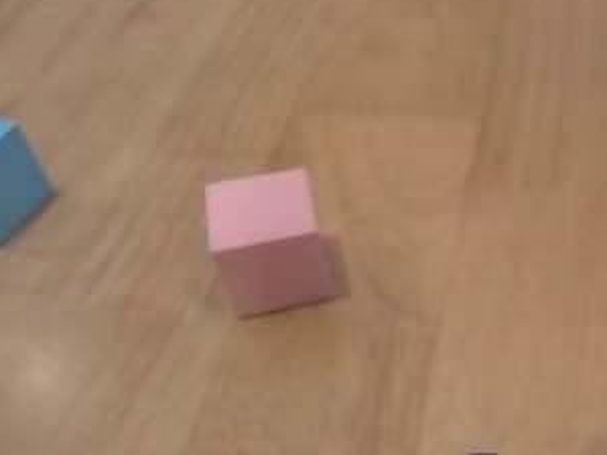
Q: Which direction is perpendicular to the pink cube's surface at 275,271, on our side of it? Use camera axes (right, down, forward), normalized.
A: (0.13, 0.65, -0.75)
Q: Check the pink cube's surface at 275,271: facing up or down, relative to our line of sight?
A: Down
